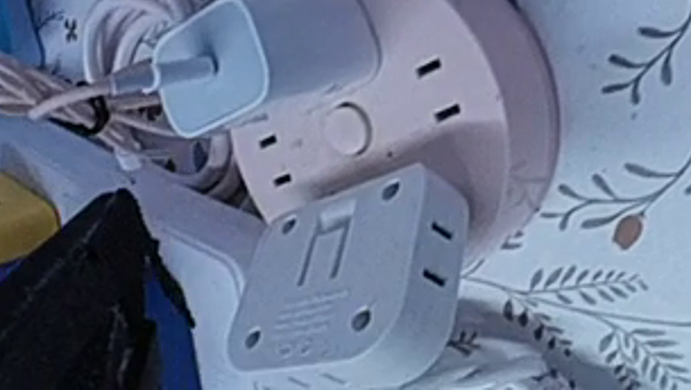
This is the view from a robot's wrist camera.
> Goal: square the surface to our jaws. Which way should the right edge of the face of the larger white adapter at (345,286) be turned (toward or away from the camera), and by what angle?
turn it away from the camera by 39 degrees
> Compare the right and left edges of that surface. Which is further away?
left
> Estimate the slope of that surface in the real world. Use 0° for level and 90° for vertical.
48 degrees
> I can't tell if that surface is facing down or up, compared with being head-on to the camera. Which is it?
up
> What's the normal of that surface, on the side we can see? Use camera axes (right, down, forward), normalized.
[-0.69, -0.51, -0.51]
